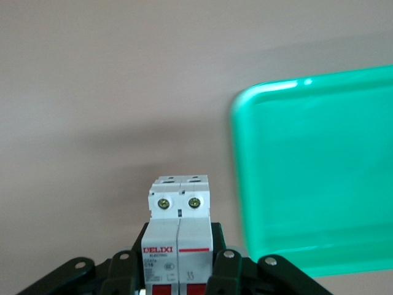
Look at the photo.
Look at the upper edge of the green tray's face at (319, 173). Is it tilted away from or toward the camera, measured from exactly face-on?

toward

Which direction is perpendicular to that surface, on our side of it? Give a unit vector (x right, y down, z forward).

x=-0.01, y=0.17, z=-0.99

